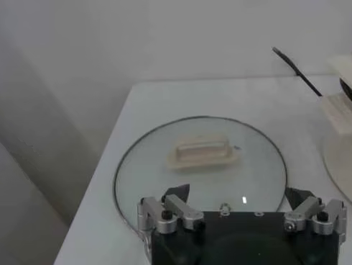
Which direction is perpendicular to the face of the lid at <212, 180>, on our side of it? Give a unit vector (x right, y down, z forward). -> (-0.14, -0.76, -0.63)
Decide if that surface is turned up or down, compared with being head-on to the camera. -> up
